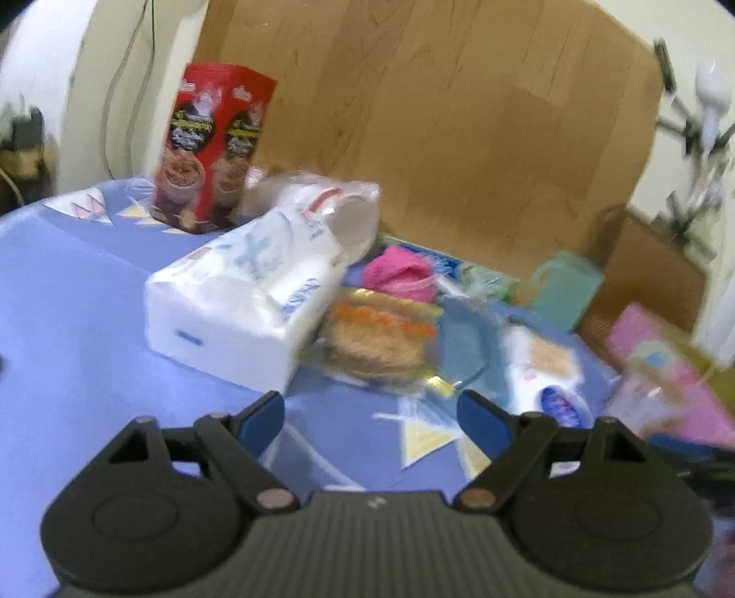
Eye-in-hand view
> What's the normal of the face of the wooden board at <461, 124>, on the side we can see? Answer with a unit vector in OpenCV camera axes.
[-0.10, 0.43, -0.90]
